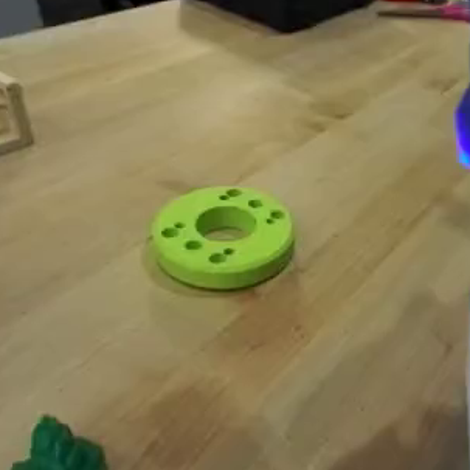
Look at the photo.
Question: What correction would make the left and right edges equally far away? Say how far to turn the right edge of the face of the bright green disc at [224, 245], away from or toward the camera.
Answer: turn it 3° away from the camera

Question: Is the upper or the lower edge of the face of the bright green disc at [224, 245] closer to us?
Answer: lower

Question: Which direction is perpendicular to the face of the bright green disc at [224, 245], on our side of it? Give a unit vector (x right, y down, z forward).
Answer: (-0.02, -0.76, -0.65)

